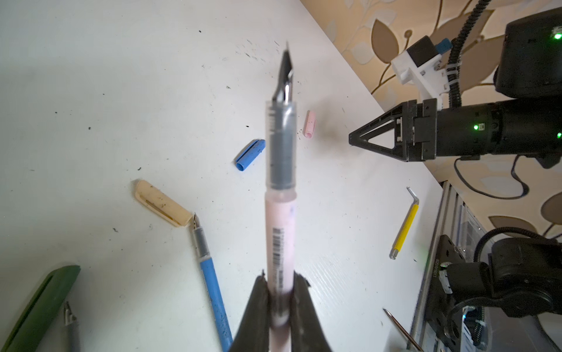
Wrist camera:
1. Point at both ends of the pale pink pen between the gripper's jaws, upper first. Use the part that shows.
(282, 50) and (280, 351)
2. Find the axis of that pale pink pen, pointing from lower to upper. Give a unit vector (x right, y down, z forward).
x=0.00, y=-0.97, z=-0.26
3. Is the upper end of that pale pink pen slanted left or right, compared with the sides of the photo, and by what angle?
0 deg.
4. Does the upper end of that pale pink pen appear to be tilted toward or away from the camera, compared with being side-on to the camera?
Toward the camera.
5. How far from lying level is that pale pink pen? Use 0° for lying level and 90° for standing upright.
37 deg.
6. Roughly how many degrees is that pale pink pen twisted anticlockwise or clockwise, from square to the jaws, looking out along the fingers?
0 deg.
